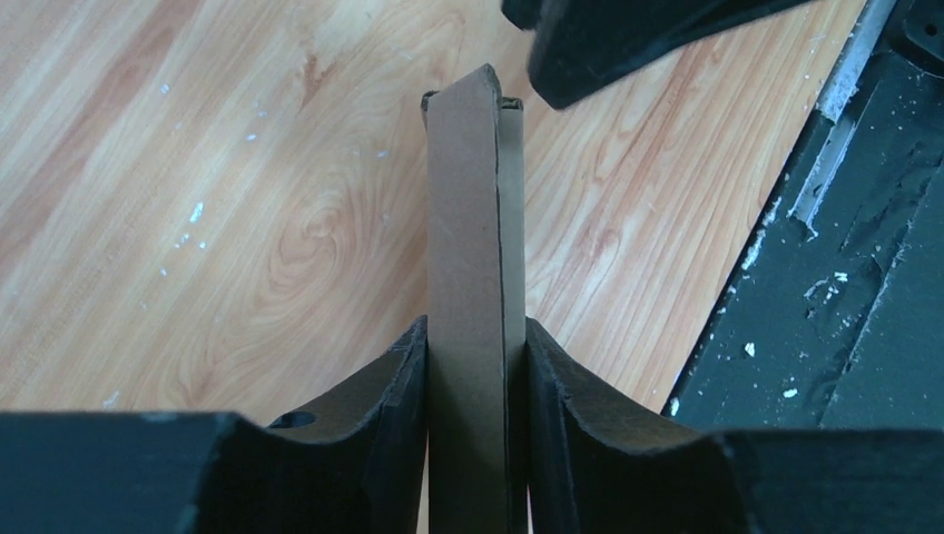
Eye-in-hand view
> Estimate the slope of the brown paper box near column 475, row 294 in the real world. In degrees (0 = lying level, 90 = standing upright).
0°
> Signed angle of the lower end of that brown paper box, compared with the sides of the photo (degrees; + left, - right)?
0
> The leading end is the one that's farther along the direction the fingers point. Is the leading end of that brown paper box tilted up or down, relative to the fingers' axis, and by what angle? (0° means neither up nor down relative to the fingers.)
34° up
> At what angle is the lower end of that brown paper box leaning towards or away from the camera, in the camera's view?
2° towards
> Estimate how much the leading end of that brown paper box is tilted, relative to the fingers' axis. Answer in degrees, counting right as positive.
-1
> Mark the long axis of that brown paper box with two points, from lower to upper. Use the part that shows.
column 477, row 532 and column 474, row 66
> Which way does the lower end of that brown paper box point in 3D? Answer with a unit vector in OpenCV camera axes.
(0.01, 1.00, -0.09)
